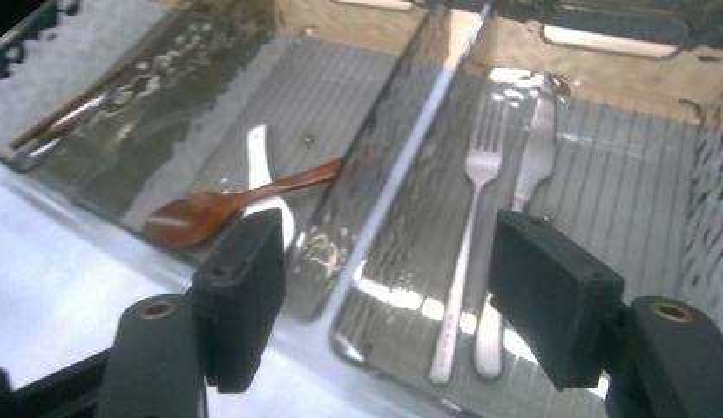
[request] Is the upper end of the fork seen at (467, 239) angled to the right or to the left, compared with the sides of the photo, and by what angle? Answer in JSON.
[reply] {"direction": "right", "degrees": 11}
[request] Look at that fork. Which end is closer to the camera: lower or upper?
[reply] Lower.
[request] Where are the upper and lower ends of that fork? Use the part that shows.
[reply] (495, 95) and (438, 384)
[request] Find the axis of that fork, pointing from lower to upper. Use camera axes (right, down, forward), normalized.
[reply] (0.29, -0.87, 0.41)
